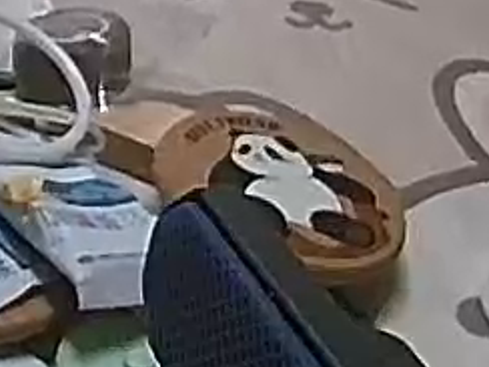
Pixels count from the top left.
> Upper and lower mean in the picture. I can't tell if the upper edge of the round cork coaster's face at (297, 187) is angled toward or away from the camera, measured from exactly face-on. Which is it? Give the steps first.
Normal (right, down, forward): (0.32, -0.81, -0.49)
Result: away from the camera
